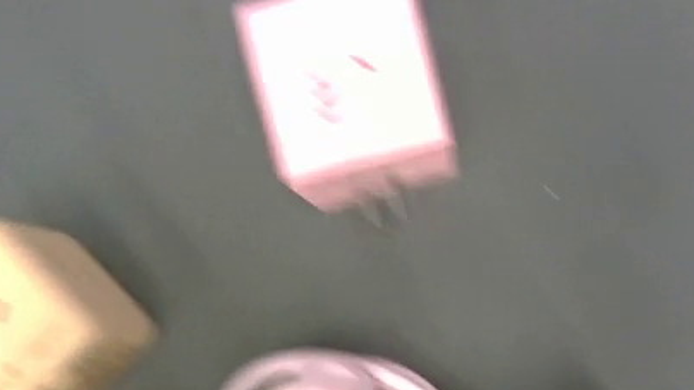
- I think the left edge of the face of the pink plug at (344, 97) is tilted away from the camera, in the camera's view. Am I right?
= Yes.
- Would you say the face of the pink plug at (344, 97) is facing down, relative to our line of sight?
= No.
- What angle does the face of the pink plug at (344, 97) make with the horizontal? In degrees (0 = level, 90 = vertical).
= 1 degree.
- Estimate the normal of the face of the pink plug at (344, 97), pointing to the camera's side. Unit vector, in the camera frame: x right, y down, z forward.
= [-0.18, -0.20, -0.96]
